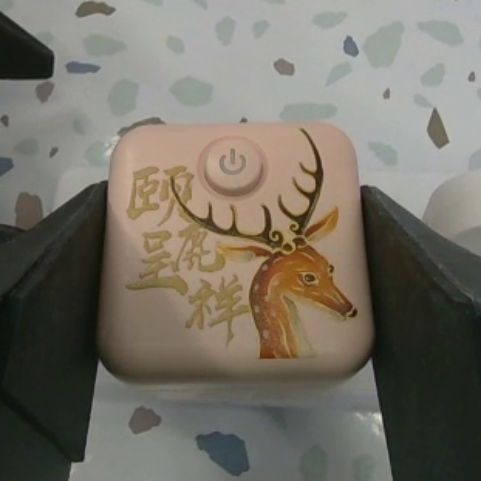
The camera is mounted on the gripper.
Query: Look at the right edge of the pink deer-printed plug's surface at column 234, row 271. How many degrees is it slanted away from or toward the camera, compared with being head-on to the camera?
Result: toward by 1°
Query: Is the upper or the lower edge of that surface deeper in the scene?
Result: upper
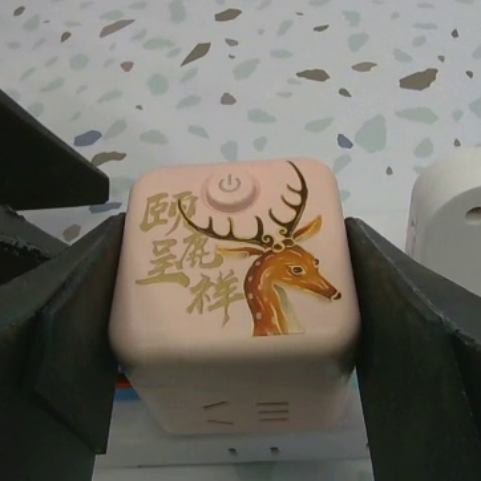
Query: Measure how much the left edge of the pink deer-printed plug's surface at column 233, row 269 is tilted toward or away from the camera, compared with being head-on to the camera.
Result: away by 4°
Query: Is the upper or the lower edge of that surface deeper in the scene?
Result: upper
